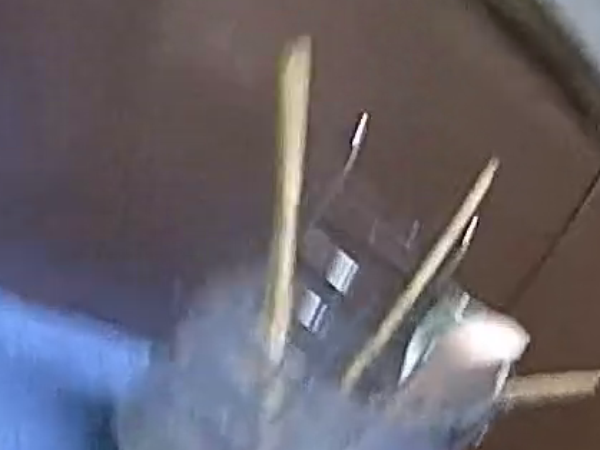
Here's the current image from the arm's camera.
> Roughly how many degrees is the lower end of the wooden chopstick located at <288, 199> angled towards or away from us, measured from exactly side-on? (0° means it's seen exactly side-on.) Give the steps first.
Ends: lower <268, 363>; upper <293, 34>
Axis, upper to lower (right, down, forward): (-0.16, 0.98, 0.09)
Result: away from us by 4 degrees
